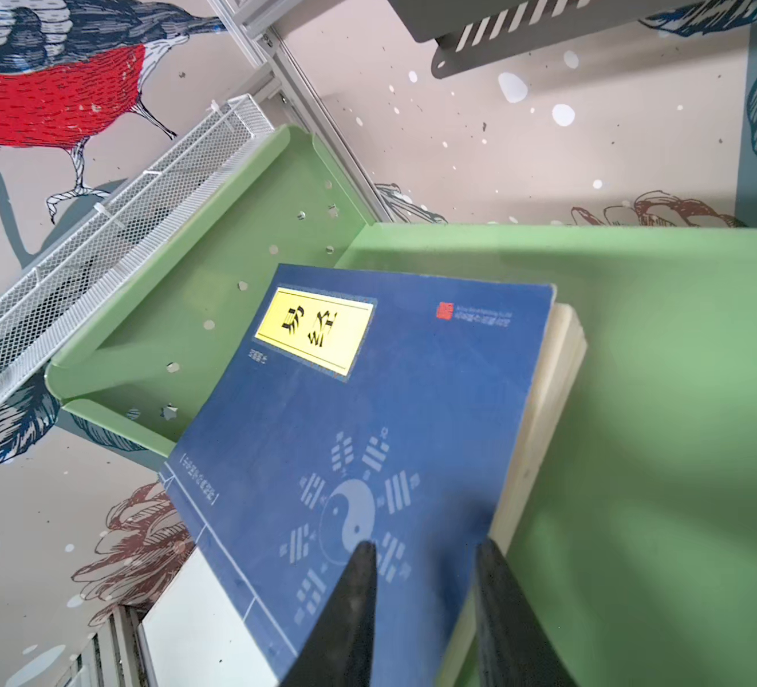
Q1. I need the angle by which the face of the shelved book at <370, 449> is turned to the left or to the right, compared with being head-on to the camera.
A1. 42° left

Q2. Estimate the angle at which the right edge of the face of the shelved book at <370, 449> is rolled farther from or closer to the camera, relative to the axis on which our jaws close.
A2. 34° closer

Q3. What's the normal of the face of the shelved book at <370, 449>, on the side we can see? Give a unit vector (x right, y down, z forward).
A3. x=-0.63, y=-0.42, z=-0.65

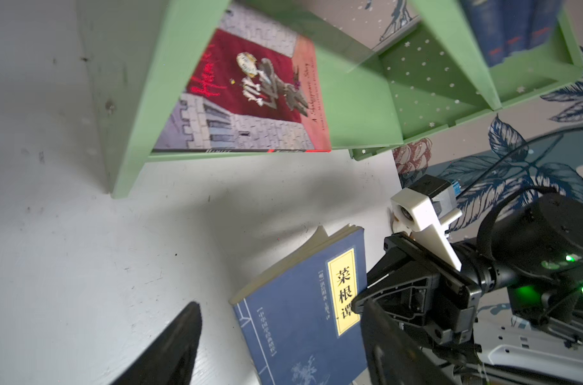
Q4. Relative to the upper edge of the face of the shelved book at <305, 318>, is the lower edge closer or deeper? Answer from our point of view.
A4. Deeper

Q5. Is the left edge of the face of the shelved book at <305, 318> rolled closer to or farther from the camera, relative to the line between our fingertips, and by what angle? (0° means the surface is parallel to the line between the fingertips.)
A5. 28° closer

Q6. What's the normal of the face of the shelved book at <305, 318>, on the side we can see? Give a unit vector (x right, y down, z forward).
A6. x=0.53, y=0.19, z=-0.83

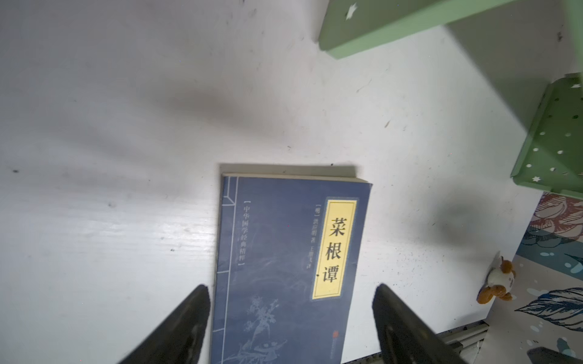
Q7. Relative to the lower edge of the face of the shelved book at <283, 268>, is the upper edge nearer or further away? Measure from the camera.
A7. Nearer

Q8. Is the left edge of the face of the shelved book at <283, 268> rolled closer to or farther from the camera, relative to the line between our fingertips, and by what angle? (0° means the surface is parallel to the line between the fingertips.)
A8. 21° closer

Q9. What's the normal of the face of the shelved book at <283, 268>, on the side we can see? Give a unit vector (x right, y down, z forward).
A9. x=0.37, y=0.25, z=-0.89

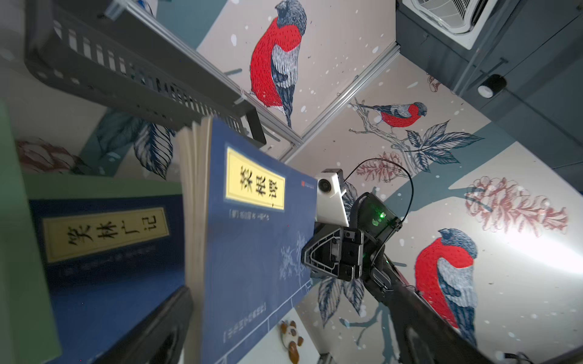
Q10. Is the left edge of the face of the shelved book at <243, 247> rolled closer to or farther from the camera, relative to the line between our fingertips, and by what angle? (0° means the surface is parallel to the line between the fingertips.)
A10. 68° closer

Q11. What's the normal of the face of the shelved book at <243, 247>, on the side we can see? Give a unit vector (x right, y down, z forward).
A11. x=0.93, y=-0.07, z=-0.36

